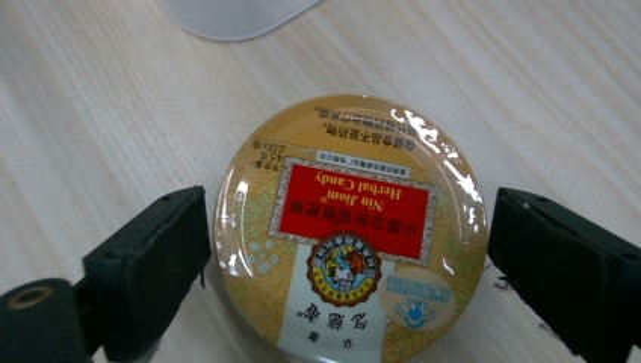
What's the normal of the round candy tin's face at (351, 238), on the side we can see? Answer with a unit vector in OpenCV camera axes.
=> [0.02, -0.20, -0.98]
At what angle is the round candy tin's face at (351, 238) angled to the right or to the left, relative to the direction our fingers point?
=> 1° right.
